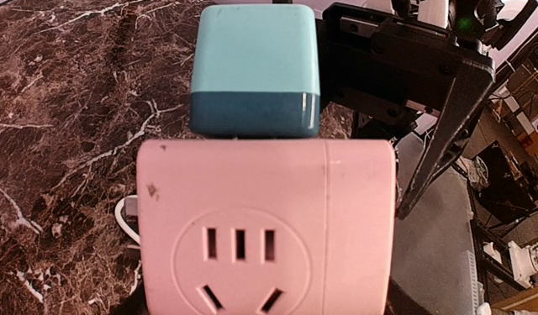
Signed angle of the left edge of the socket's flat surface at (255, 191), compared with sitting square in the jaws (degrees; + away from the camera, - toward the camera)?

1

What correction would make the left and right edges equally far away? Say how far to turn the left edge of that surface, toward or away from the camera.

Turn it toward the camera by 3°

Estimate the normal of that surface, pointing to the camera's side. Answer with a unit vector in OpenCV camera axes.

(-0.01, 0.03, -1.00)

